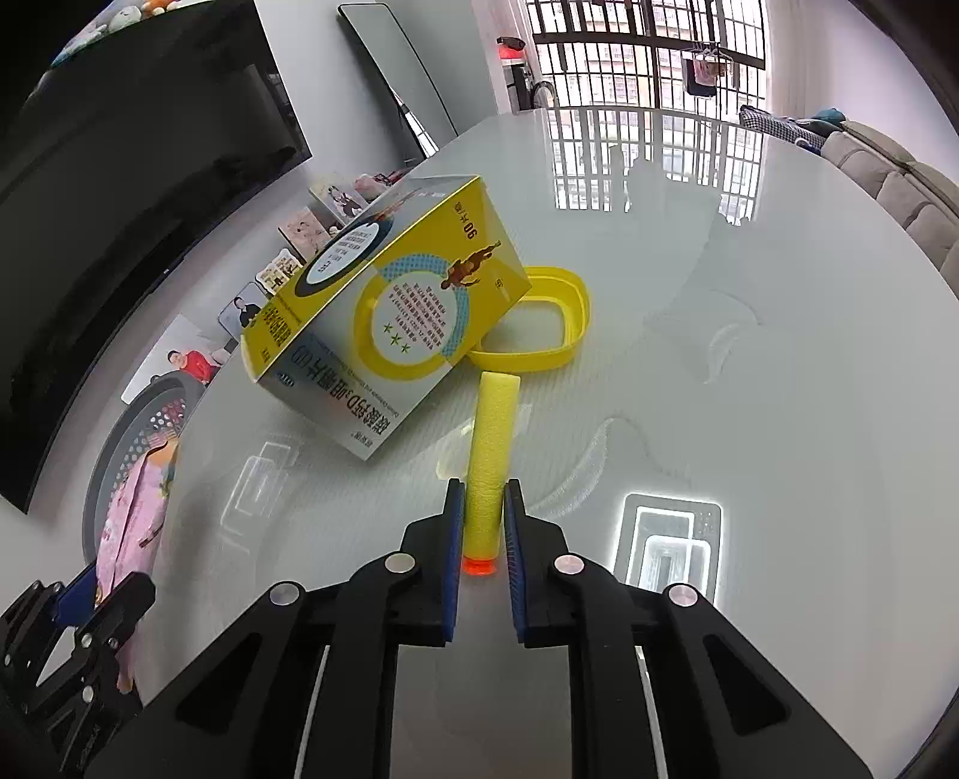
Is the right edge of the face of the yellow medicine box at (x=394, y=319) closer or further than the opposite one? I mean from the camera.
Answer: Further
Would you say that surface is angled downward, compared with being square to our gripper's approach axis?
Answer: Yes
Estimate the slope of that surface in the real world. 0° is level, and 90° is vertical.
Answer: 81 degrees
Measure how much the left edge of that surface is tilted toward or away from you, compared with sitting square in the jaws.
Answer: 39 degrees toward me
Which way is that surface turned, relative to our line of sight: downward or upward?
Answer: Downward
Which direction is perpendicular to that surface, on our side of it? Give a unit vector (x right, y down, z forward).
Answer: (0.62, 0.39, -0.68)
